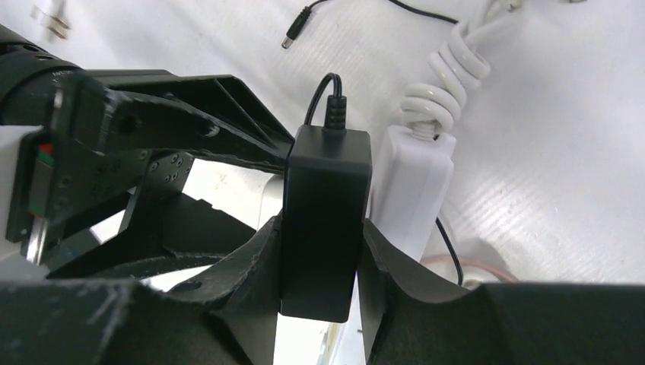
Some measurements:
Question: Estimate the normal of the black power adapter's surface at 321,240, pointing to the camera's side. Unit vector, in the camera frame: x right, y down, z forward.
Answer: x=-0.06, y=0.32, z=-0.95

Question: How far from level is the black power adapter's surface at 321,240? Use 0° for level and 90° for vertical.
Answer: 18°

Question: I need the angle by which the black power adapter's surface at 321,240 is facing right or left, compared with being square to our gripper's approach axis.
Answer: 4° left

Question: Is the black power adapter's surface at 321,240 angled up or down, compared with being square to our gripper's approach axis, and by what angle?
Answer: 32° up

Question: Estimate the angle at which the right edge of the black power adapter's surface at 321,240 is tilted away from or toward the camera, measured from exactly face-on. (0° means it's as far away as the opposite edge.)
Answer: 4° toward

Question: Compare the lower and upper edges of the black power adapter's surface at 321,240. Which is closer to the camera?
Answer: upper

